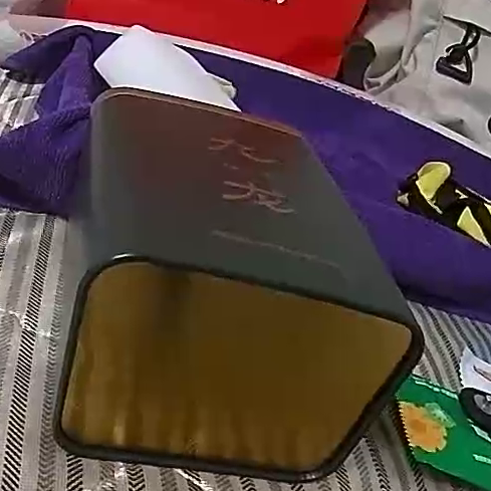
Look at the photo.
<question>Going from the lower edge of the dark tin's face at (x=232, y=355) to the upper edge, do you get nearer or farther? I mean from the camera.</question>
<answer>nearer</answer>
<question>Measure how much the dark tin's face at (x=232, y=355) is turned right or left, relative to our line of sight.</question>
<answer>right by 10°</answer>
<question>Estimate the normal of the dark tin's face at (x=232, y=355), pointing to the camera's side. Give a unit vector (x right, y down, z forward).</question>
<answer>x=0.15, y=0.53, z=-0.83</answer>
